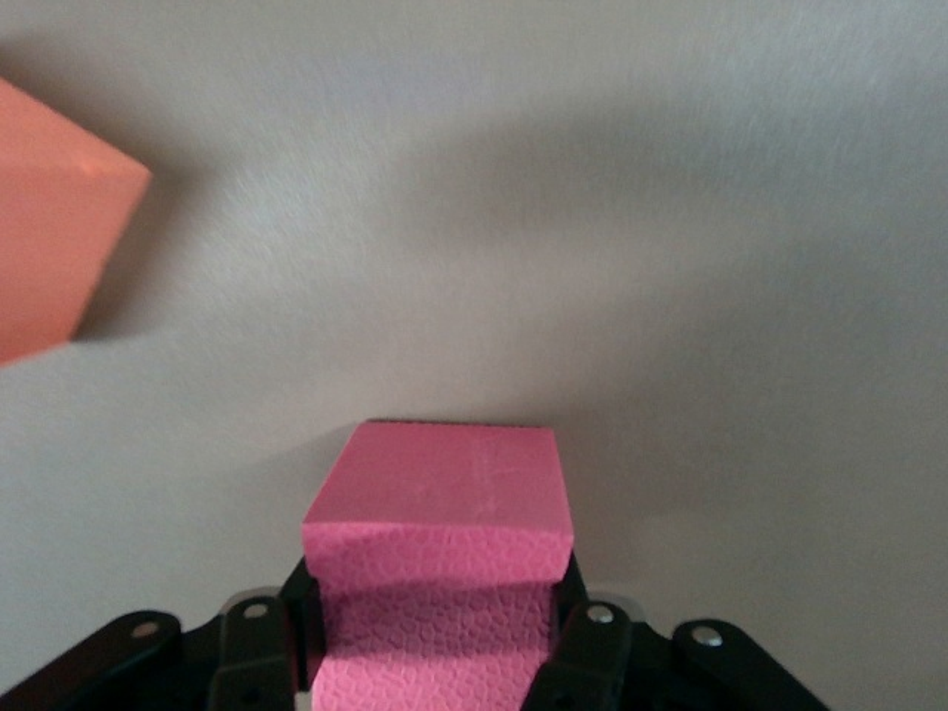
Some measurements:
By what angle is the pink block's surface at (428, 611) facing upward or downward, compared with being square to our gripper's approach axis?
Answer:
Downward by 10 deg.
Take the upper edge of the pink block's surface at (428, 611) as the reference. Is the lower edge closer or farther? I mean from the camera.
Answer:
Farther.
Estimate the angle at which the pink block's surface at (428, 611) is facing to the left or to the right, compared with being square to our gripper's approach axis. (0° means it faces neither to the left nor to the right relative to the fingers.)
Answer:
To the left by 1 deg.
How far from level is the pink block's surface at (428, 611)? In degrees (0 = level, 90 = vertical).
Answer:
1 deg.
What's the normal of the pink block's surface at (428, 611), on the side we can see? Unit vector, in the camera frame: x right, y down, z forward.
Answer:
[-0.02, 0.25, -0.97]
